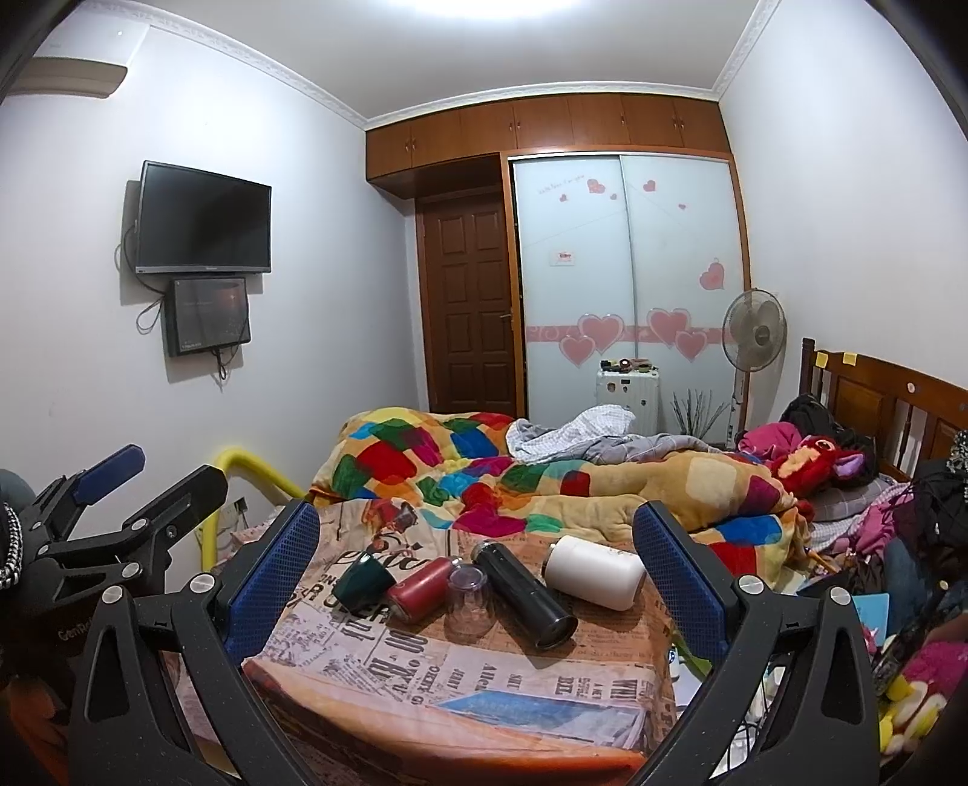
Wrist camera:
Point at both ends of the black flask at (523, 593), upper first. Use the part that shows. (482, 542) and (564, 642)
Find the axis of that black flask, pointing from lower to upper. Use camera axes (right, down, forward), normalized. (-0.42, -0.22, 0.88)
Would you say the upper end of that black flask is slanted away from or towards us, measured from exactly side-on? Away.
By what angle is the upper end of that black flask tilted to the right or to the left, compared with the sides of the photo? Left by 39°.
